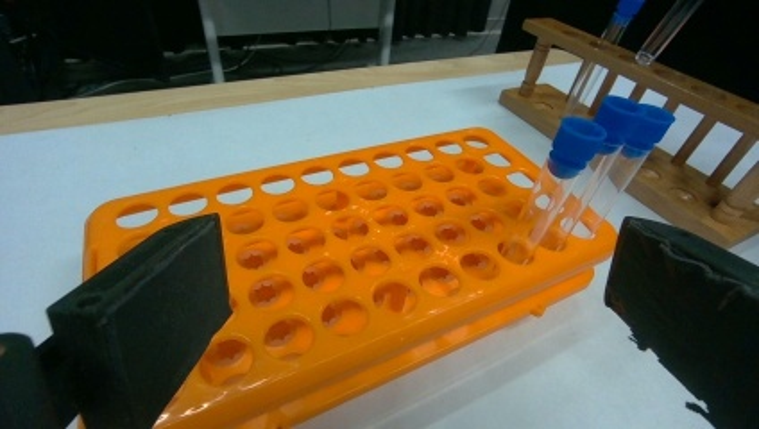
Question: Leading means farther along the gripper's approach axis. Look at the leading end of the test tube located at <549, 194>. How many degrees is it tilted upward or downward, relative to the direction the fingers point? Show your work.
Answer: Ends: lower <511, 261>; upper <589, 121>
Axis, upper to lower (right, down, forward): [-0.09, 0.69, 0.72]
Fingers: [0.00, -0.30, 0.95]
Result: 61 degrees downward

